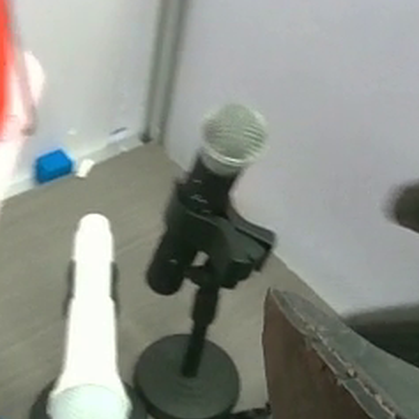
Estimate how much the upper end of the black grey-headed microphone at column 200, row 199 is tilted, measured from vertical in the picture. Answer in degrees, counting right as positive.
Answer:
26
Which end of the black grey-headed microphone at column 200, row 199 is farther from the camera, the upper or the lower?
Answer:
lower
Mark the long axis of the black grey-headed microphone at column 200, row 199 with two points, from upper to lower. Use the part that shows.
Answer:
column 245, row 105 and column 155, row 291
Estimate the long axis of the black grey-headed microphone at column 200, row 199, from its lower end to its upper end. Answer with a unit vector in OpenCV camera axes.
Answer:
[0.32, -0.64, -0.70]
